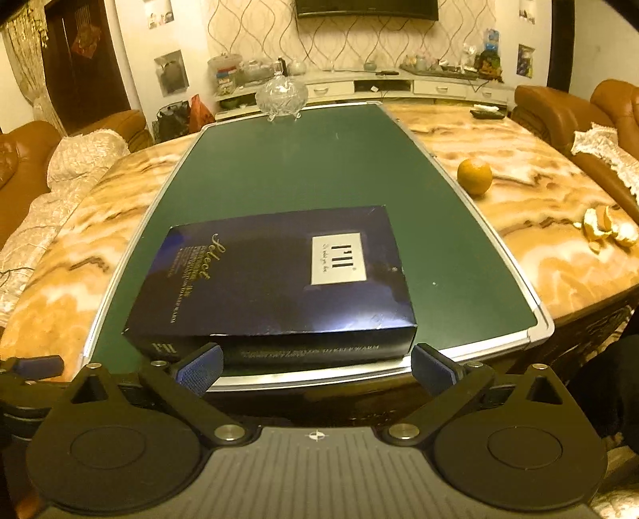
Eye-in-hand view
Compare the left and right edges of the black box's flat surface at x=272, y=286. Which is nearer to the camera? right
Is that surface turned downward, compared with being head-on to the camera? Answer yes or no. no
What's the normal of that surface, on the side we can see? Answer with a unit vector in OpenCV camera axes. x=-0.08, y=-0.70, z=-0.71
